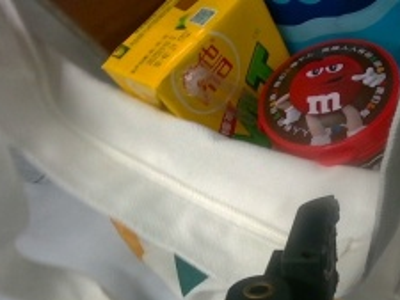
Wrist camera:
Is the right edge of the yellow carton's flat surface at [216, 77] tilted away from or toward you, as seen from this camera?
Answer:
away
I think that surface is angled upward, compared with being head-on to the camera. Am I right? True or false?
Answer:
false
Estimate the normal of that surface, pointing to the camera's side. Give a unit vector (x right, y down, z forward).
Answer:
[0.56, 0.33, -0.76]
